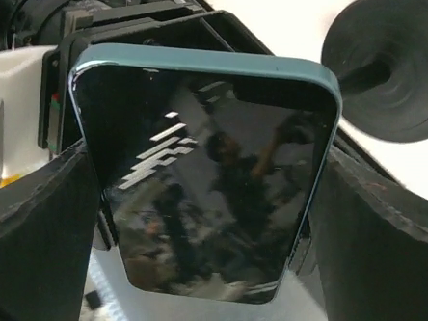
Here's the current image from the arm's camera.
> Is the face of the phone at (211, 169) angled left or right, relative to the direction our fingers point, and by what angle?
5 deg left
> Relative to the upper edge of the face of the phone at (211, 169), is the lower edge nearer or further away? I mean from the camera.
further away
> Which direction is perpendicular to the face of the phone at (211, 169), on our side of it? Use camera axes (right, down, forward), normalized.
x=-0.09, y=0.68, z=-0.73
